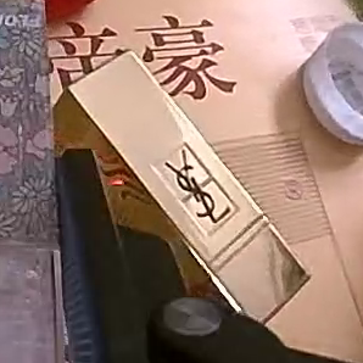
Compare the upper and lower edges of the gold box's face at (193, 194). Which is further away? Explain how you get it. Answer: Normal (right, down, forward): [0.39, -0.33, -0.86]
Result: Upper.
